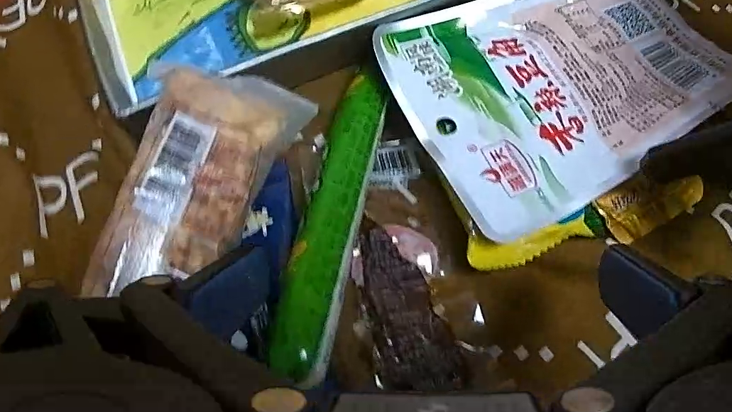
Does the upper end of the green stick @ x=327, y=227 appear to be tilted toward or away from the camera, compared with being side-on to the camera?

away

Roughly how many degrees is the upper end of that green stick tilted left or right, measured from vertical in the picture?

14° right

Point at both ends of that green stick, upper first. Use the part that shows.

x=369, y=70 and x=290, y=384

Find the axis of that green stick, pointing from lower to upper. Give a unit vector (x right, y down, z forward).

x=0.17, y=-0.78, z=0.60

